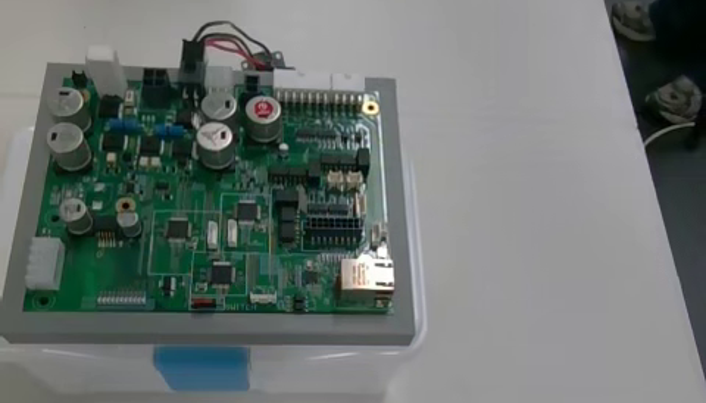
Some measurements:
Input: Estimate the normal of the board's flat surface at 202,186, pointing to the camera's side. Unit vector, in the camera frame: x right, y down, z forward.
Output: [0.09, -0.58, -0.81]
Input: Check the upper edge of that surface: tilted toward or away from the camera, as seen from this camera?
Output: Away
